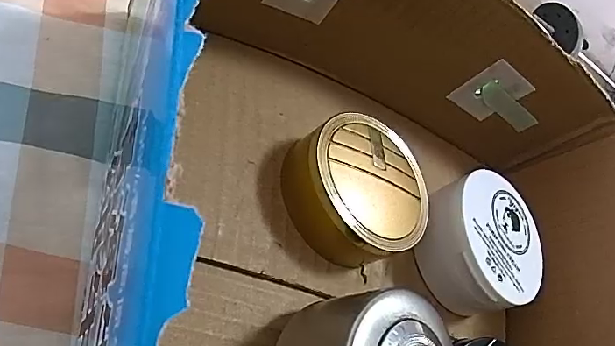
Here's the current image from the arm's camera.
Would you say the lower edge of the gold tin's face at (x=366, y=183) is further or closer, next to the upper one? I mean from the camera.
Closer.
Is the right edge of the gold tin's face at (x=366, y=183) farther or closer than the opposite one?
Farther.
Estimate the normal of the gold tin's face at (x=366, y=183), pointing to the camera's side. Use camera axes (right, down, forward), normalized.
(0.51, -0.39, -0.77)
